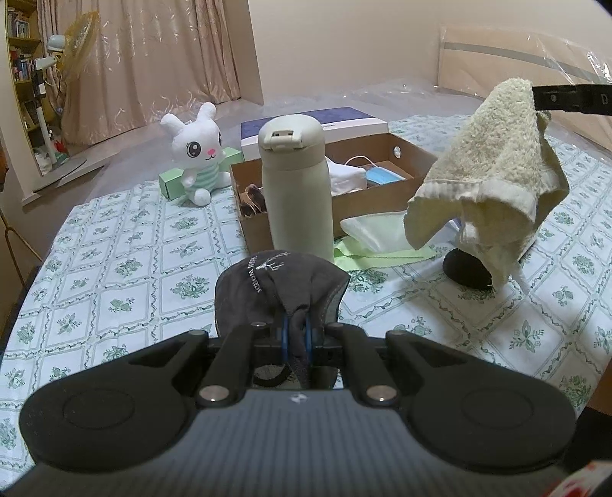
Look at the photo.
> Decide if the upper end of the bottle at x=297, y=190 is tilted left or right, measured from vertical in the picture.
left
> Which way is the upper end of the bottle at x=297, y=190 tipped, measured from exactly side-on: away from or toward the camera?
toward
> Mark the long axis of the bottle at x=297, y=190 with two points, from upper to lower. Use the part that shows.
x=284, y=115 and x=309, y=266
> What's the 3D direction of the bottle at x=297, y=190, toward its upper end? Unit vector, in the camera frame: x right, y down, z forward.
[-0.13, -0.80, -0.59]
